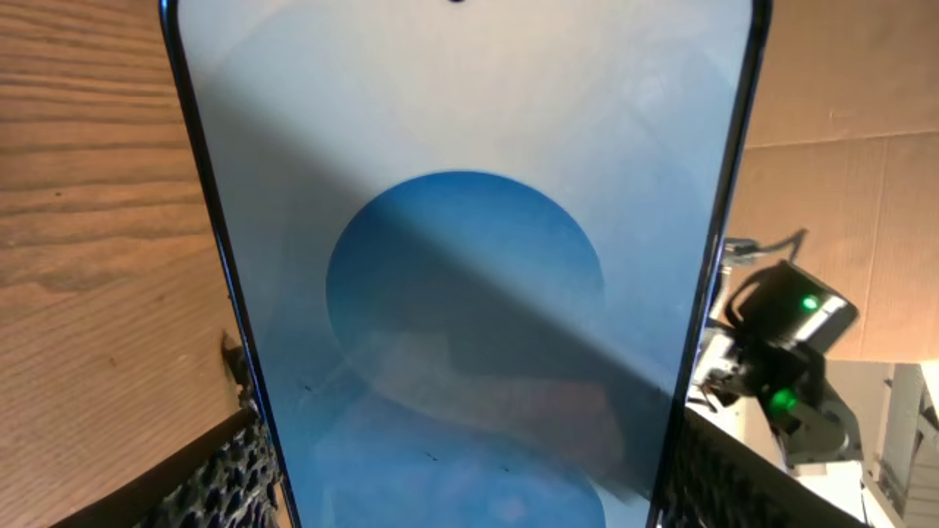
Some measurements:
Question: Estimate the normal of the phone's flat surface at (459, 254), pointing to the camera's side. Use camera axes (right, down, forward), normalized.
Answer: x=-0.05, y=0.36, z=-0.93

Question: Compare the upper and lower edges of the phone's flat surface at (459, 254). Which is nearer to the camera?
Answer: Upper

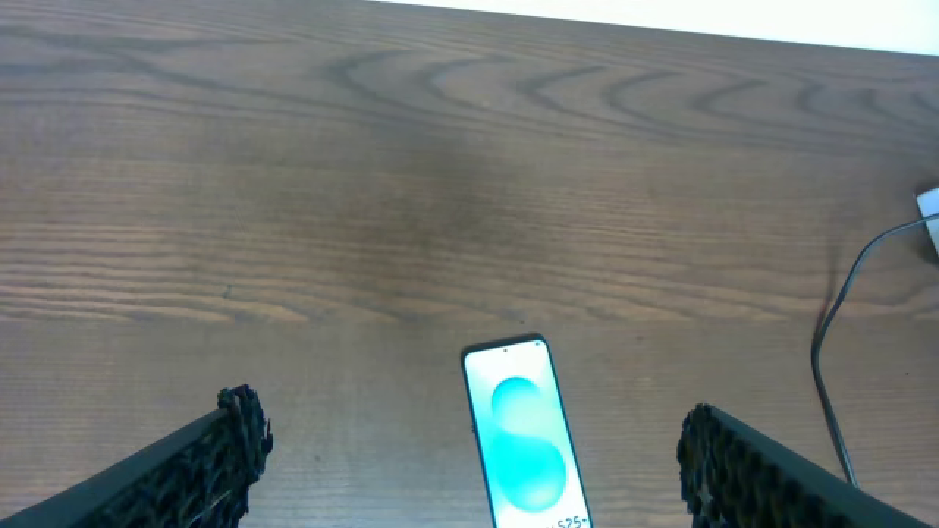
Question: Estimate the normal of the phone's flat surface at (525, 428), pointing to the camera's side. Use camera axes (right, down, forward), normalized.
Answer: x=0.12, y=-0.32, z=-0.94

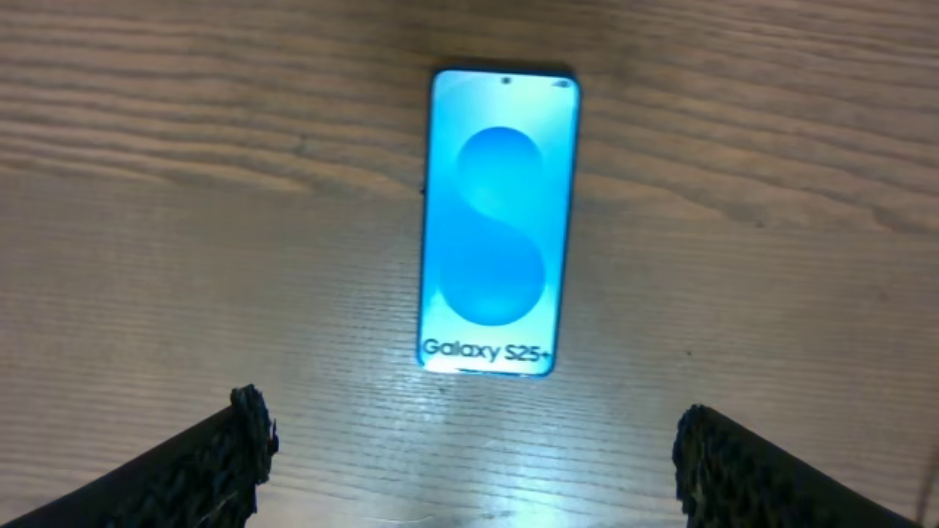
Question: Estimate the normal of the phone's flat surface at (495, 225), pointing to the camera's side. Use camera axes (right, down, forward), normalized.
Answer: x=-0.03, y=0.17, z=-0.99

